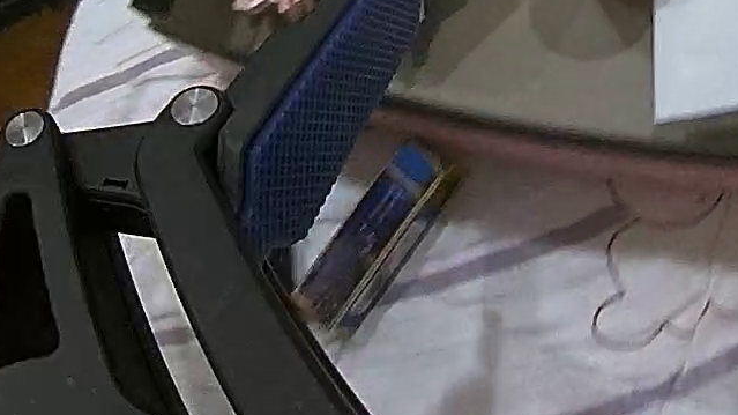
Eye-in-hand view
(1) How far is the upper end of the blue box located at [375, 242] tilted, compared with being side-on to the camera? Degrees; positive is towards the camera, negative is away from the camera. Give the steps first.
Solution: Ends: upper [438, 155]; lower [313, 326]
Axis, lower to upper (right, down, forward): x=0.57, y=-0.78, z=-0.24
Result: 17
